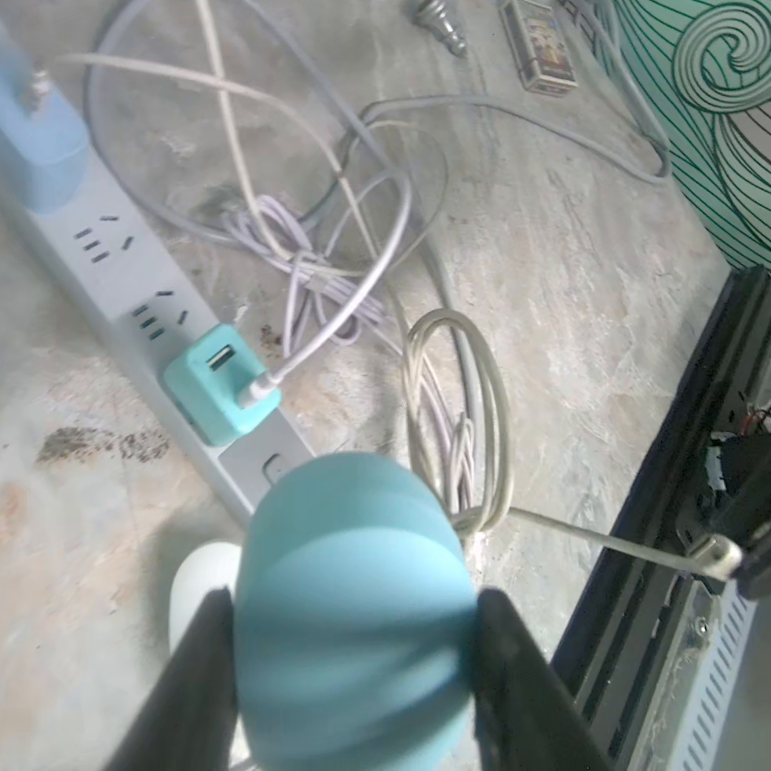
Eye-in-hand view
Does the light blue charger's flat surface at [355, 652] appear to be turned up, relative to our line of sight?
No.

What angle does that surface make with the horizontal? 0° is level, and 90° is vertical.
30 deg.

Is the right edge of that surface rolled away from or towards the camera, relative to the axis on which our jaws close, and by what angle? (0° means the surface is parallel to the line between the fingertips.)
Away by 8 deg.

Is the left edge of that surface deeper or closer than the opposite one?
Closer.

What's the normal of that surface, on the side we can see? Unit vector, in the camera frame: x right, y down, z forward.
(0.21, 0.20, -0.96)

